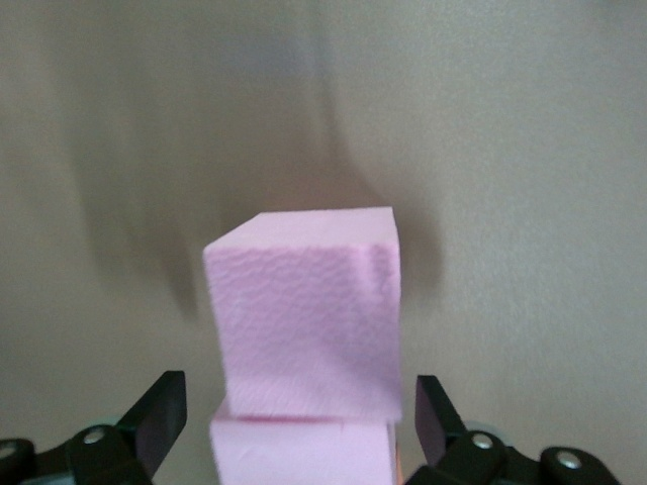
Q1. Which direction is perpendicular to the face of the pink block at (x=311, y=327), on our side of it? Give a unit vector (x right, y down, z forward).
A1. x=-0.15, y=0.25, z=-0.96

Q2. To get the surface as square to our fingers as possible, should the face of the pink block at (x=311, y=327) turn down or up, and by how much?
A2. turn it up by 10°

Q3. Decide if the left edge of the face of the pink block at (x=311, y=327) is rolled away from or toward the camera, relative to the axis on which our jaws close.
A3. away from the camera

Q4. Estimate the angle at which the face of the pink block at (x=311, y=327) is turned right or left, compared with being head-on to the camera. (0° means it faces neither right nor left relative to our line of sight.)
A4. left by 11°

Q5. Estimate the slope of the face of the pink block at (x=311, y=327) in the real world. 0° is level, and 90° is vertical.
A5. 1°

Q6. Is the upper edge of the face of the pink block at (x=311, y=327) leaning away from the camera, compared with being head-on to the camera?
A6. no

